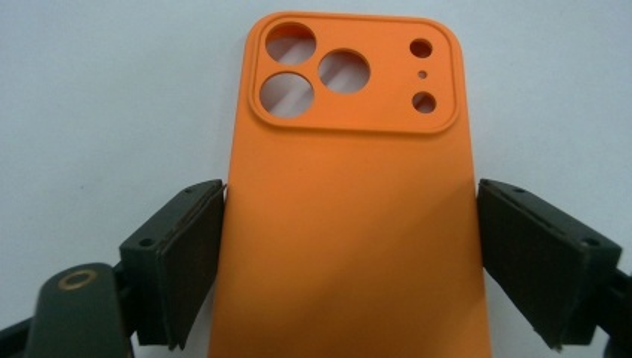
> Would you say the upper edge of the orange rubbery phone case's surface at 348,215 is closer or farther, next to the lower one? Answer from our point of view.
Farther
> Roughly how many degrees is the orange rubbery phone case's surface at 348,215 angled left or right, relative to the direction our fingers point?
0 degrees
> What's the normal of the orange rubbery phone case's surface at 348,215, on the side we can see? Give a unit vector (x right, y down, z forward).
[0.01, -0.26, -0.97]
